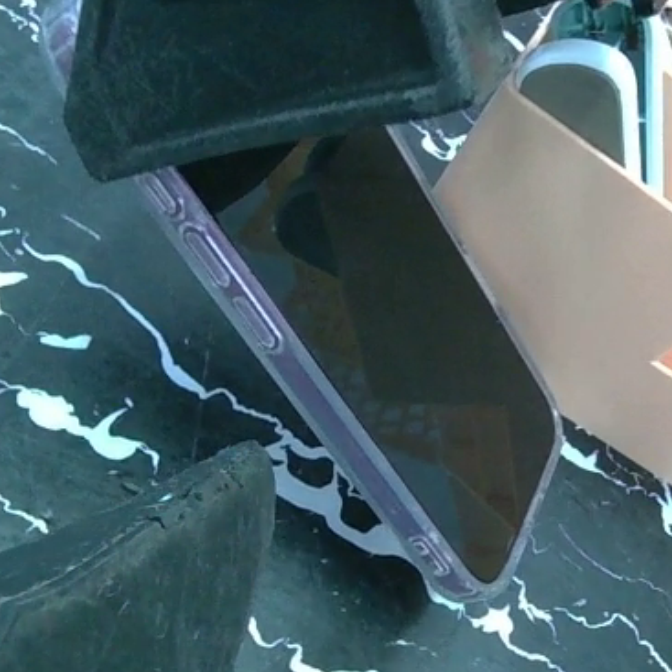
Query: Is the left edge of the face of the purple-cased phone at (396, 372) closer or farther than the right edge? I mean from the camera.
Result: closer
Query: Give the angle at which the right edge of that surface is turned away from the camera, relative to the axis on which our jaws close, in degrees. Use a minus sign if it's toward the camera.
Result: 55
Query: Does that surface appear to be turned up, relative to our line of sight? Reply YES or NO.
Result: YES
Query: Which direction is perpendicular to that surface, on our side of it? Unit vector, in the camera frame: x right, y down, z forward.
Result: x=0.68, y=-0.26, z=-0.69
